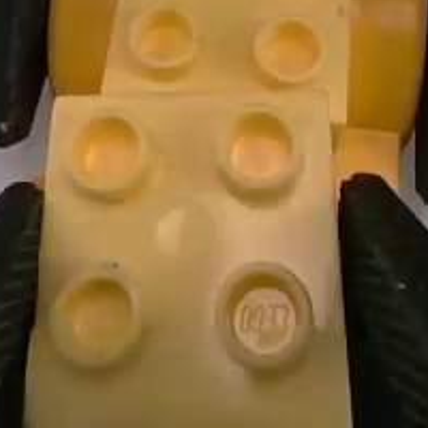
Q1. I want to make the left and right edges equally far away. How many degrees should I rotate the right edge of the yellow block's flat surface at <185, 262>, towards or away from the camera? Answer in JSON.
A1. {"turn": "away", "degrees": 1}

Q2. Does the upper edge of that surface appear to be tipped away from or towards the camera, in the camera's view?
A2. away

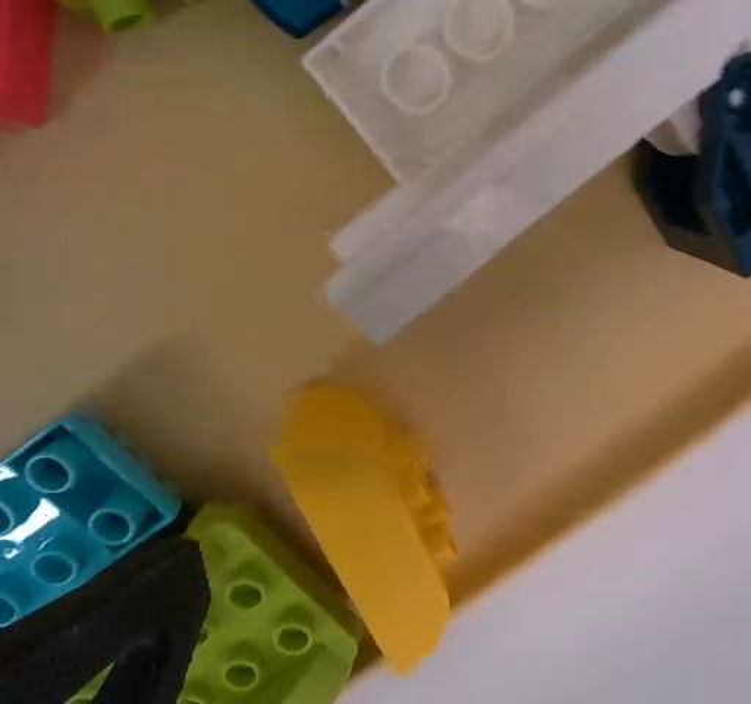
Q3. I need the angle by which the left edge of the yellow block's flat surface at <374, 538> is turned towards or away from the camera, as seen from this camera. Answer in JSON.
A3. {"direction": "away", "degrees": 4}

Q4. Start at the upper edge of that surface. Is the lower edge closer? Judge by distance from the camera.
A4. nope

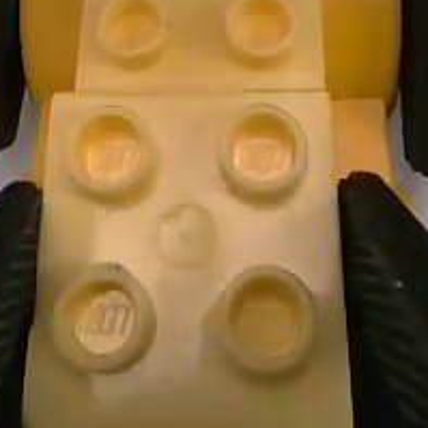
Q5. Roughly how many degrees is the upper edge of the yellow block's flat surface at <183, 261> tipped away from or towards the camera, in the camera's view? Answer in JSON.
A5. {"direction": "away", "degrees": 8}

